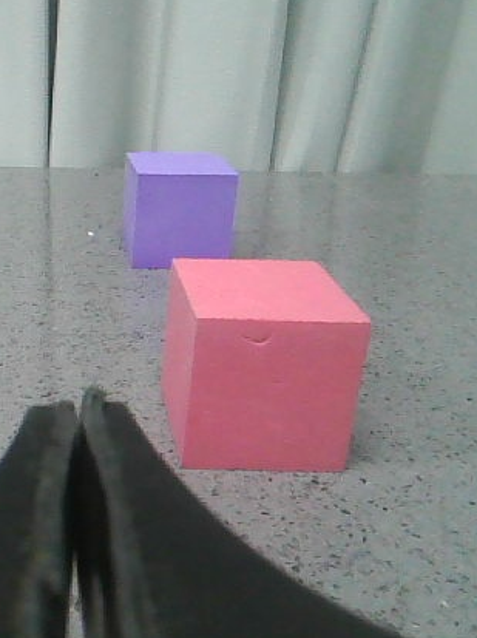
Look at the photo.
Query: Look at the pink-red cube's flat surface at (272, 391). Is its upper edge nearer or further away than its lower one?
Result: Nearer.
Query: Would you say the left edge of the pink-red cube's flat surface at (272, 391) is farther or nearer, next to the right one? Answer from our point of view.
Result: Nearer.
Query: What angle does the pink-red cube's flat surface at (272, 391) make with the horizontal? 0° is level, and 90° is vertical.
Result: 90°.
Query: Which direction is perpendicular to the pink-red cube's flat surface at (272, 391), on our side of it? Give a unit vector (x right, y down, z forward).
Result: x=0.19, y=0.41, z=-0.89
